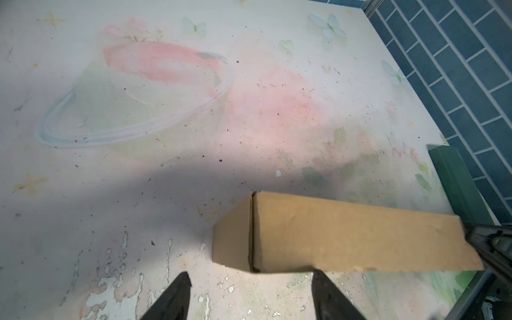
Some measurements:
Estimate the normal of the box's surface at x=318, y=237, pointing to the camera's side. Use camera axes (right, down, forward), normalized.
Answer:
(0.36, -0.46, -0.81)
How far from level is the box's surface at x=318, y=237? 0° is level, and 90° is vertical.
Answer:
5°
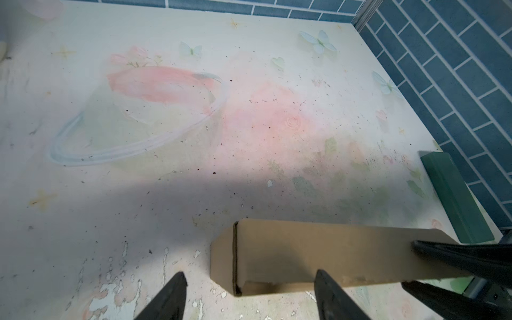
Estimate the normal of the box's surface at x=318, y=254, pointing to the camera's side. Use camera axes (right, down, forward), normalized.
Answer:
(0.26, -0.80, -0.54)
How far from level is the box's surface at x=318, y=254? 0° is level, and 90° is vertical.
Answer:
27°
